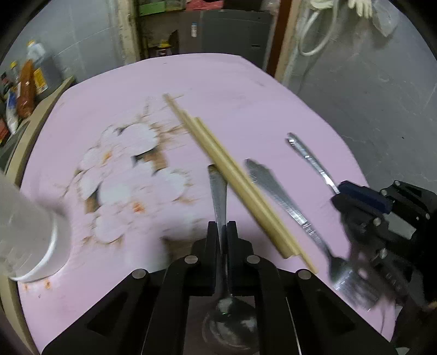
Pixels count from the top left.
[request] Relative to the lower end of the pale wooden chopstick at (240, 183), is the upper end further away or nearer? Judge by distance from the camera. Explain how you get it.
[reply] Ends: upper (165, 93); lower (310, 276)
Axis, lower to upper (right, down, forward): [-0.55, -0.73, 0.42]
Result: further away
